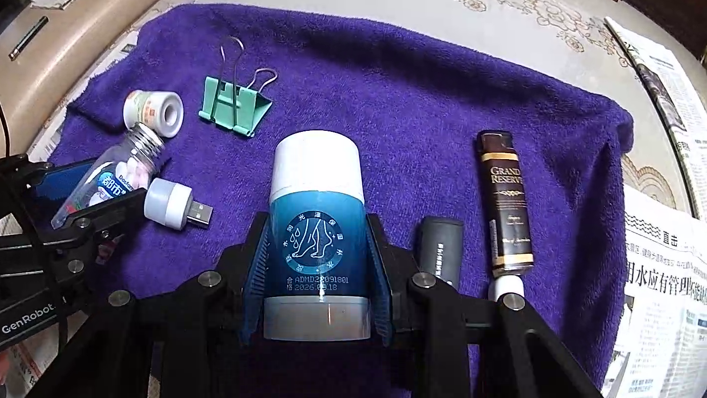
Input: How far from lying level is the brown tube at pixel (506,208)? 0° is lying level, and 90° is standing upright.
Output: 1 degree
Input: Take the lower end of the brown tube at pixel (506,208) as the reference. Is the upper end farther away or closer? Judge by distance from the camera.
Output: farther away
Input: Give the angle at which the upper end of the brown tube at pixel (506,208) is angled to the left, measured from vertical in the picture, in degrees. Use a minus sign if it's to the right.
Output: 8
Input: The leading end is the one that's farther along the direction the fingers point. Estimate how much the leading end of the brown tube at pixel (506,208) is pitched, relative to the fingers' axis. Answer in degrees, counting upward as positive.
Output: 43
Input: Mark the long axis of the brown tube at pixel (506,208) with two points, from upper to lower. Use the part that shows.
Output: (490,128) and (514,289)
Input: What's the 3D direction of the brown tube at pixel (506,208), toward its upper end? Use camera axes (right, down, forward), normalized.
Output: x=0.05, y=-0.92, z=0.38
